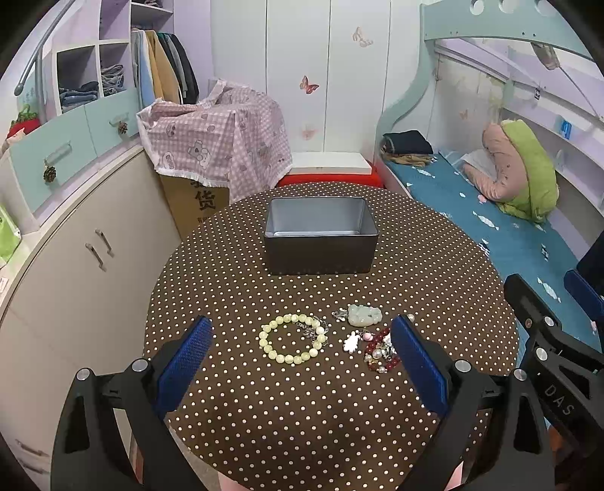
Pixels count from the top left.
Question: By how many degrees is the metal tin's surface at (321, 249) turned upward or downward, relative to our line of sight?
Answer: 43 deg down

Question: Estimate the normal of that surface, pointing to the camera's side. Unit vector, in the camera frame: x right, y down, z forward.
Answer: (0.00, 0.68, -0.74)

